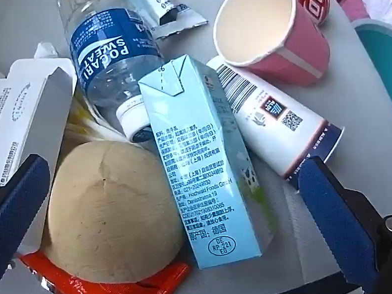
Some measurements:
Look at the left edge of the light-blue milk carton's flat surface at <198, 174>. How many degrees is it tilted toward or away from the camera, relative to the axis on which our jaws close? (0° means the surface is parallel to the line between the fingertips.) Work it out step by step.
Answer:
Normal (right, down, forward): (-0.38, -0.03, -0.92)
Line between the fingertips: (1.00, -0.01, 0.09)
Result: Away by 28°.
